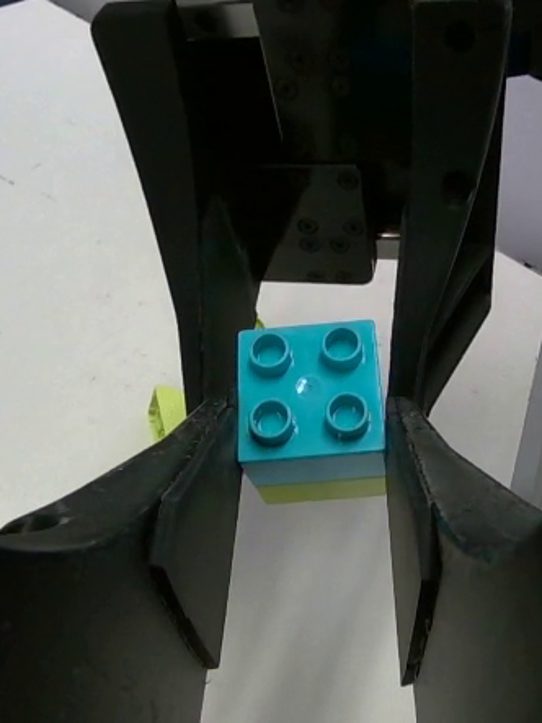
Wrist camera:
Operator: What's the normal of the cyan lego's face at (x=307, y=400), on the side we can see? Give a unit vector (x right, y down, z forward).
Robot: x=-0.16, y=-0.44, z=-0.88
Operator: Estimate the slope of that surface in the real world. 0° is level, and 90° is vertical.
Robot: 28°
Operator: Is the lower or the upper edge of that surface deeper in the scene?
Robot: upper
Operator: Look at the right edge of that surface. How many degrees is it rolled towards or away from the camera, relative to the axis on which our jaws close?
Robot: towards by 3°
